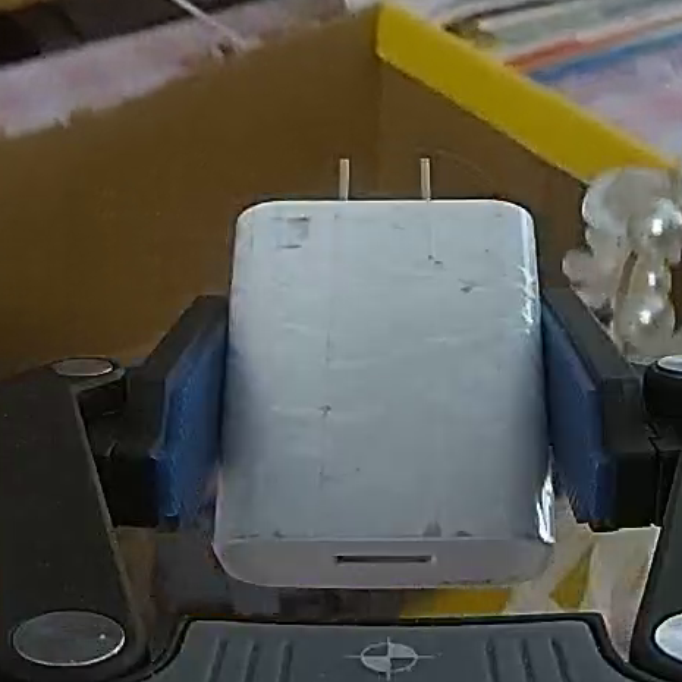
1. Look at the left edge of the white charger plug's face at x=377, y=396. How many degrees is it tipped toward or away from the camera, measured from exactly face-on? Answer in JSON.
{"direction": "away", "degrees": 2}
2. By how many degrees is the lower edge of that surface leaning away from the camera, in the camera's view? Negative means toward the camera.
-20
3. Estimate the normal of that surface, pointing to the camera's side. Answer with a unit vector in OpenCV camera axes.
[-0.06, -0.39, -0.92]
